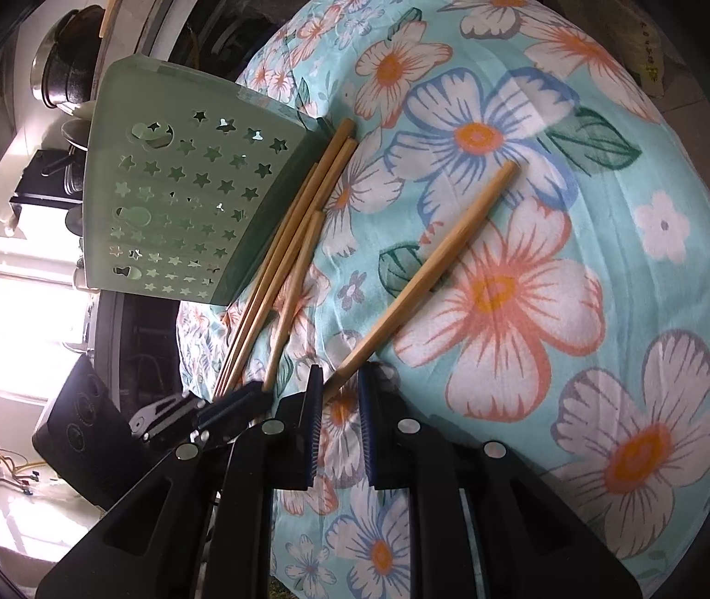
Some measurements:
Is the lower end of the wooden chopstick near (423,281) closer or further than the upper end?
Further
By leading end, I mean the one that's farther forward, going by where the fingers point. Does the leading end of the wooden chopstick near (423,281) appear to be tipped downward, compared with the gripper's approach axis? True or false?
True
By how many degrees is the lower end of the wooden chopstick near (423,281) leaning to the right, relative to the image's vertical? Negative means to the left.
-39
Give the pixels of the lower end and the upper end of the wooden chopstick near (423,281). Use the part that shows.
(323,396) and (514,161)
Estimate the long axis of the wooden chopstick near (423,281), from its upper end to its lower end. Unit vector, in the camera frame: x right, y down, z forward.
x=-0.53, y=0.72, z=0.46
